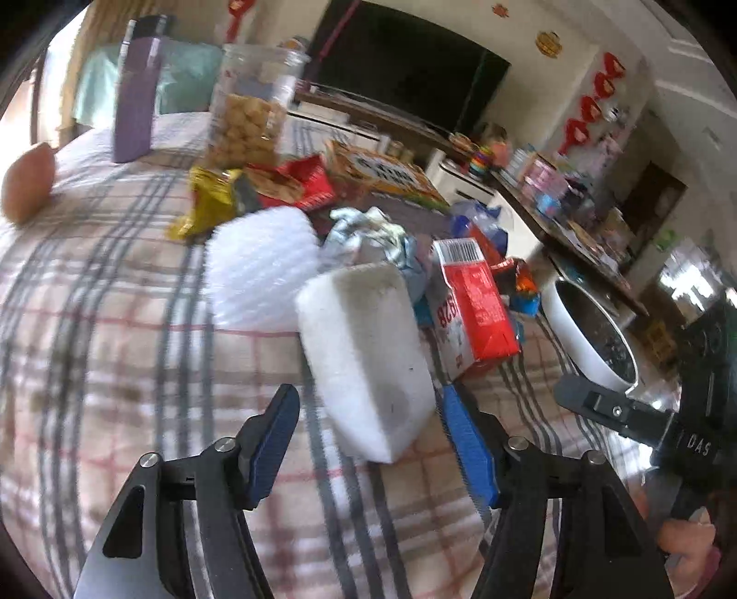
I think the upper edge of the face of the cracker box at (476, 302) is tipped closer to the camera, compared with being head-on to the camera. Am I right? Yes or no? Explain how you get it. Normal (right, down, forward): (-0.07, -0.48, -0.87)
Result: no
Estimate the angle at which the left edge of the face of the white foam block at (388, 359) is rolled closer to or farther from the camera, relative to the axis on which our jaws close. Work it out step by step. Normal (right, down, forward): (0.62, -0.23, -0.75)
Line between the fingertips: (1.00, 0.01, 0.00)
Result: closer to the camera by 39 degrees
